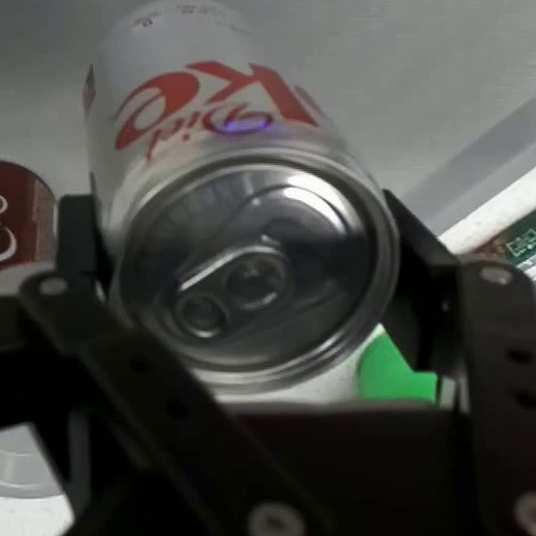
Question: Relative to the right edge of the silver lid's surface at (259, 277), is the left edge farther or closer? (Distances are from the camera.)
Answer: closer

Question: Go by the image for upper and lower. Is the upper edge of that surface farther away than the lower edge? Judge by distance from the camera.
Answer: no

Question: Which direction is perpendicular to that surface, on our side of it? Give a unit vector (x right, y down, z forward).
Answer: [0.22, 0.51, -0.83]

